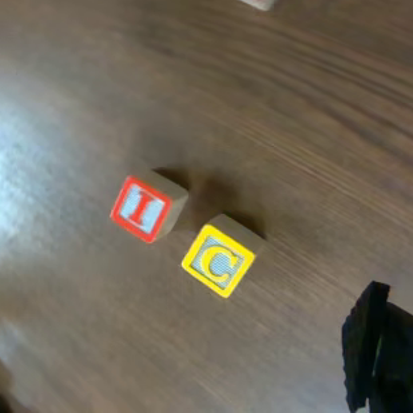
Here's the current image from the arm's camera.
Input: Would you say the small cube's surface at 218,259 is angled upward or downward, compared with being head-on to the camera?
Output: Down
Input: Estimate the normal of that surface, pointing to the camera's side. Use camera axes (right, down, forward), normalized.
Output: (-0.26, 0.17, -0.95)
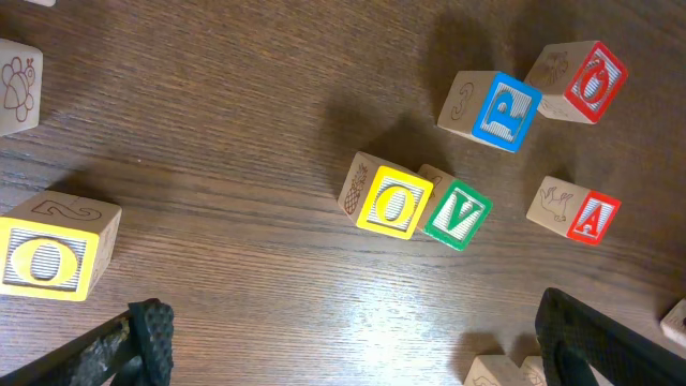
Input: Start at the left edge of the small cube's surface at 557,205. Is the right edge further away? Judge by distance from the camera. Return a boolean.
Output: False
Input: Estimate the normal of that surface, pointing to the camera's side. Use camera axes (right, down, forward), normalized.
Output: (-0.91, -0.22, -0.36)
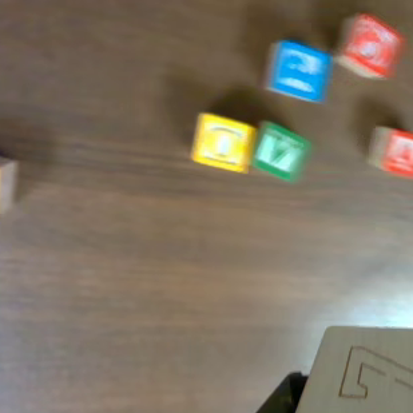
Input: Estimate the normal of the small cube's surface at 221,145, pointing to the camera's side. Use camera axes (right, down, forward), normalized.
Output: (0.02, 0.25, -0.97)
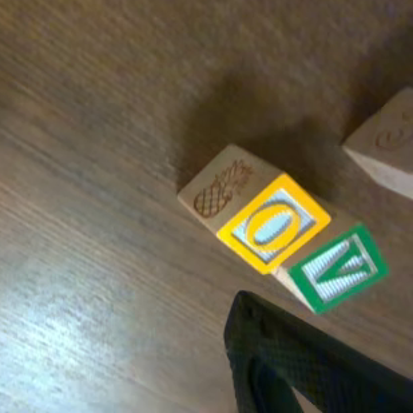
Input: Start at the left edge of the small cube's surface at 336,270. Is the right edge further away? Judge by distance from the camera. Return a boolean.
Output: True
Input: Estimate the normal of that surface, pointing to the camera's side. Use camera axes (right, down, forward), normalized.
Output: (0.45, 0.46, -0.77)
